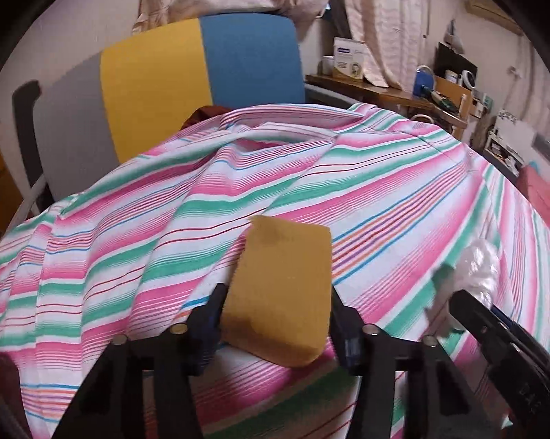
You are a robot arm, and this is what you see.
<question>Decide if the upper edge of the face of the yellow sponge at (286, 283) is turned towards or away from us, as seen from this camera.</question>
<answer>Away from us.</answer>
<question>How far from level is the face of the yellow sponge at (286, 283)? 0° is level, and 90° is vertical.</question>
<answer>6 deg.</answer>
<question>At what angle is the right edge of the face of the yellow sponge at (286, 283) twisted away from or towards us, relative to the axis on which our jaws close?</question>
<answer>Away from us by 2 deg.</answer>
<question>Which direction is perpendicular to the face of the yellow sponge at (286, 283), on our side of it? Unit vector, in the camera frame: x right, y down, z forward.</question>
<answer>(0.05, -0.76, -0.65)</answer>
